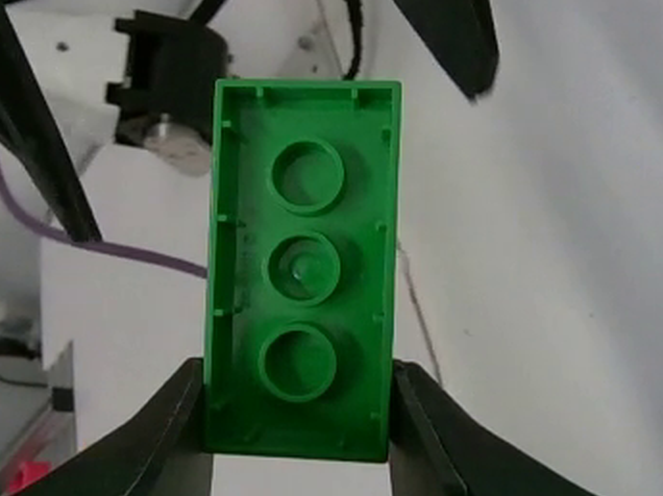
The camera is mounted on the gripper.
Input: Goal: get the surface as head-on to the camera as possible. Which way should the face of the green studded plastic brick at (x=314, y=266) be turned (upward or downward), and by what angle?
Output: turn it downward by 5 deg
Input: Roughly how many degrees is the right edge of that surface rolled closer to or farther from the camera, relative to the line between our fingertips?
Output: closer to the camera by 8 deg
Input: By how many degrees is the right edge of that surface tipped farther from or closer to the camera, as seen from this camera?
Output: closer to the camera by 7 deg
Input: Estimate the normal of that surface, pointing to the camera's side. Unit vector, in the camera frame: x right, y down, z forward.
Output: [-0.11, -0.12, -0.99]
